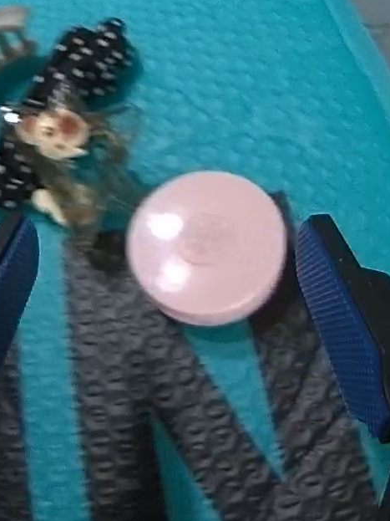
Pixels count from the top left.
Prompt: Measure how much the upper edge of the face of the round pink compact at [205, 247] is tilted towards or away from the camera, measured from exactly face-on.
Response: 20 degrees away

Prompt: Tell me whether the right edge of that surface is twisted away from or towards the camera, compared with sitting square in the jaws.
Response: towards

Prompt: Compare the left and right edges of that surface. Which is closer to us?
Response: right

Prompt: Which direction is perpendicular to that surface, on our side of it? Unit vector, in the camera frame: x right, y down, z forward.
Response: [-0.15, -0.32, -0.94]

